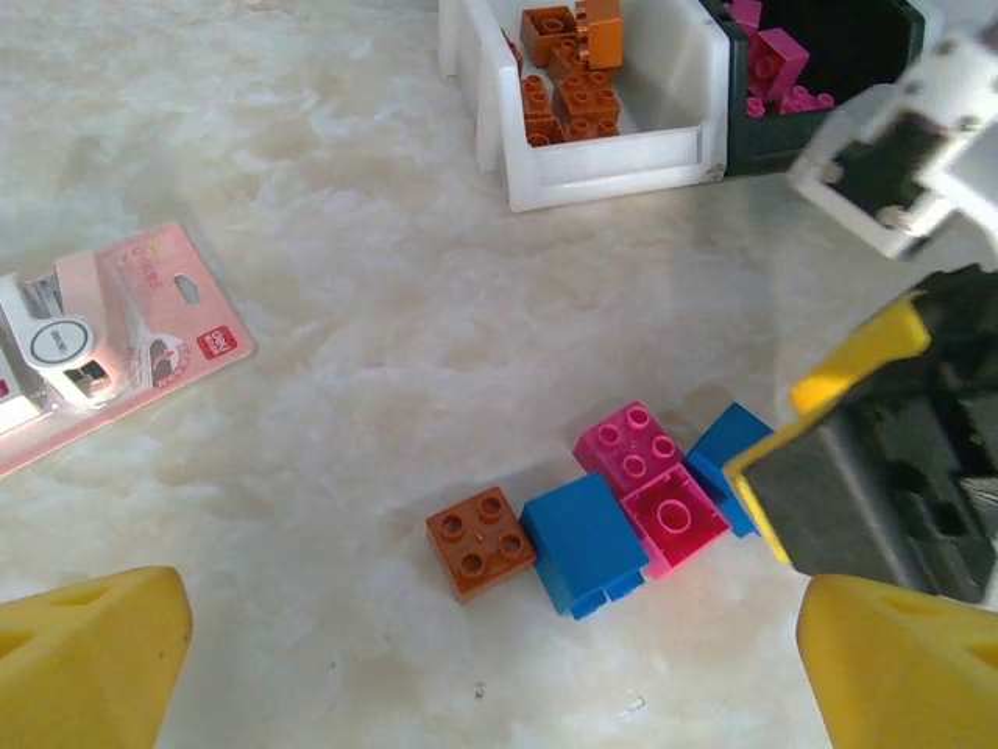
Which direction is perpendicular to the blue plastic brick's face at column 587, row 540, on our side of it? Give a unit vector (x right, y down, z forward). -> (0.07, -0.51, -0.86)
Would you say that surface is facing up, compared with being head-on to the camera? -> Yes.
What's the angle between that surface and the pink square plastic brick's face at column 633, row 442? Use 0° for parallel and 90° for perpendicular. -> 0 deg.
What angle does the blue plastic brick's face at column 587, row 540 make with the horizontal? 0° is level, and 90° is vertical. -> 1 deg.
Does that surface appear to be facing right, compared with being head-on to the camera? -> Yes.
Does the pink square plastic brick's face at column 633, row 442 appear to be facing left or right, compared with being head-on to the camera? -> Right.
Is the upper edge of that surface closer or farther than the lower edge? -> Farther.
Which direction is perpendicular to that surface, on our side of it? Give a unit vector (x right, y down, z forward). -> (0.07, -0.51, -0.86)
